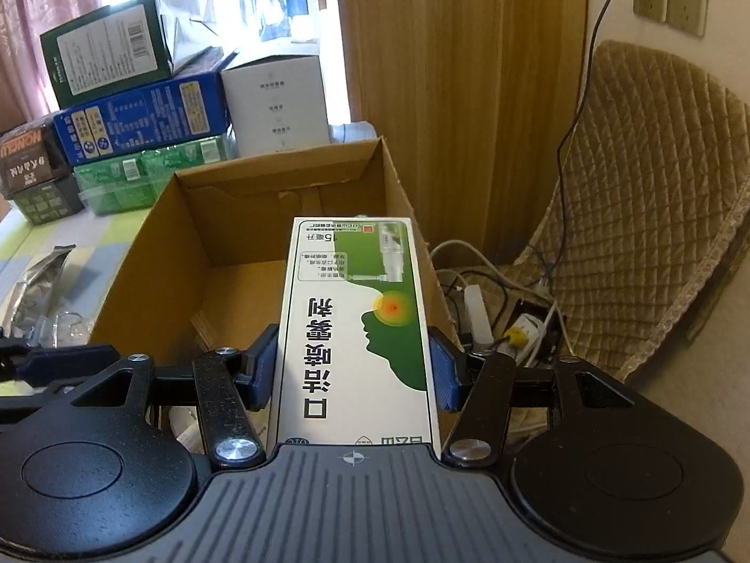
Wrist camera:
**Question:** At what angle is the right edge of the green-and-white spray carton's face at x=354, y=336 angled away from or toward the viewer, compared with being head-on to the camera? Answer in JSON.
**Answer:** {"direction": "none", "degrees": 0}

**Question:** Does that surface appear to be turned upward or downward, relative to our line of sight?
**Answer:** up

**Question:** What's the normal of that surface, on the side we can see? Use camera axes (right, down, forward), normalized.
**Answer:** x=0.03, y=-0.62, z=-0.78

